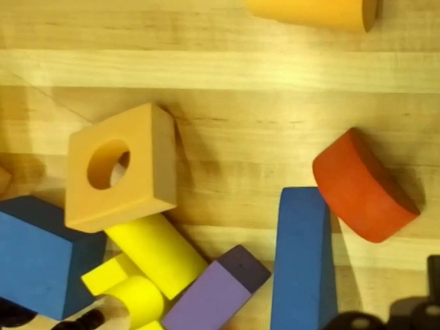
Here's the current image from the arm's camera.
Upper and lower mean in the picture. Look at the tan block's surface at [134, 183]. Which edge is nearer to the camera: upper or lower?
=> lower
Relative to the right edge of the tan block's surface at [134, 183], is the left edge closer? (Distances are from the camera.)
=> no
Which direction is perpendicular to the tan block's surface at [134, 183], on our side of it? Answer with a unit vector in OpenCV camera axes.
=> (-0.62, -0.36, -0.70)
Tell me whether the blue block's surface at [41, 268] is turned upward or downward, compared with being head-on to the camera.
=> down
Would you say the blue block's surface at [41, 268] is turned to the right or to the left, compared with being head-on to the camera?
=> left
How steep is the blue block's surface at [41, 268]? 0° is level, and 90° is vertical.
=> 1°
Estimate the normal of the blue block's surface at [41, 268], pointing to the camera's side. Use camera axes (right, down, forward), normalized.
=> (-0.49, 0.17, -0.85)
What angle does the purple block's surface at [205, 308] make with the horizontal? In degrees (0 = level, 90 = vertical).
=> 1°
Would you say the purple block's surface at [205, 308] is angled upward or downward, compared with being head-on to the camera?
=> down
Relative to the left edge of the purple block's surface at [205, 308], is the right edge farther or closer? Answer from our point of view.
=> closer
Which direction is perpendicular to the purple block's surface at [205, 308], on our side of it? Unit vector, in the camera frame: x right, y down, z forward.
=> (-0.48, 0.17, -0.86)
